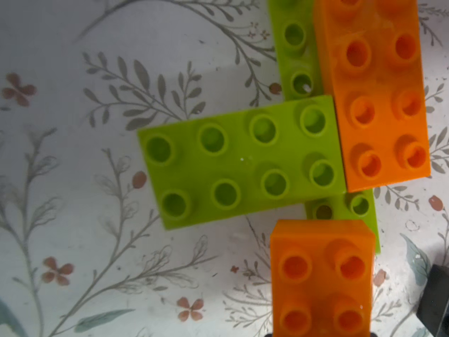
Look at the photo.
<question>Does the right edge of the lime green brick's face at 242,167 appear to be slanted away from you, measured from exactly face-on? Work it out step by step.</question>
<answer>Normal (right, down, forward): x=-0.28, y=0.03, z=-0.96
Result: No.</answer>
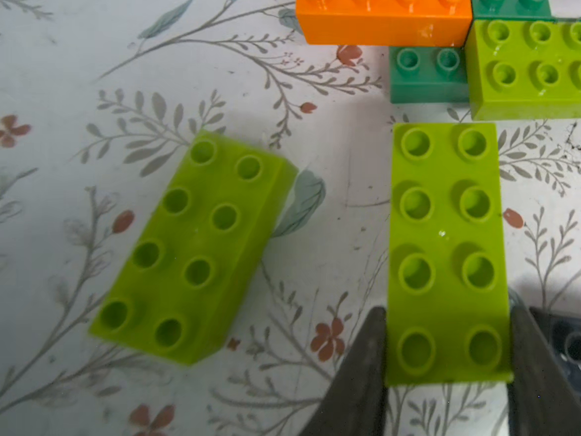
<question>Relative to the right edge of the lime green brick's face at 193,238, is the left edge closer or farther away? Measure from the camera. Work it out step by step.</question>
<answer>Normal (right, down, forward): x=-0.25, y=-0.15, z=-0.96
Result: Farther away.</answer>
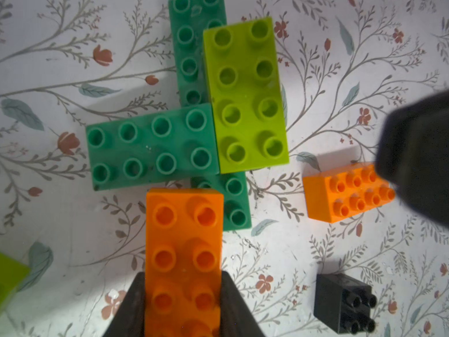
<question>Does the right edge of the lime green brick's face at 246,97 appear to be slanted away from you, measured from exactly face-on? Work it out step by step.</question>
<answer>Normal (right, down, forward): x=0.17, y=0.00, z=-0.98
Result: Yes.</answer>
